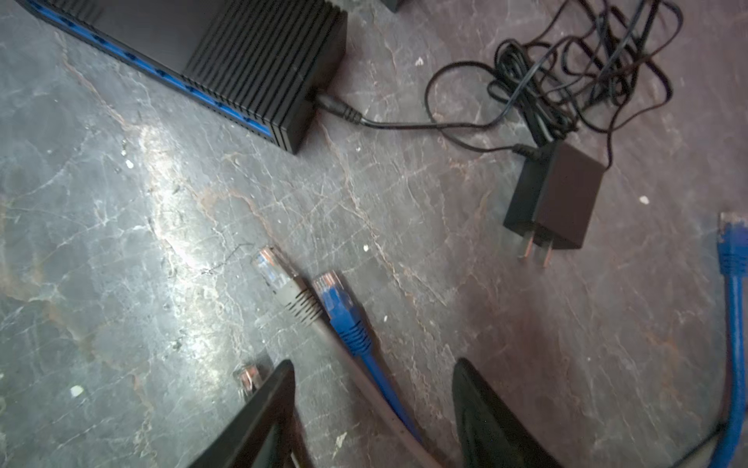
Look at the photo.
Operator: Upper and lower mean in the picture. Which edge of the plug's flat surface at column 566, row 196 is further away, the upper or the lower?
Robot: the upper edge
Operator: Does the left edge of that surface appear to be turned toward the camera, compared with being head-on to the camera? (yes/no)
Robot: yes
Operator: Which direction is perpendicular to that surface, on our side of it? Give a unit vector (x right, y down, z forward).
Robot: [0.17, -0.08, -0.98]
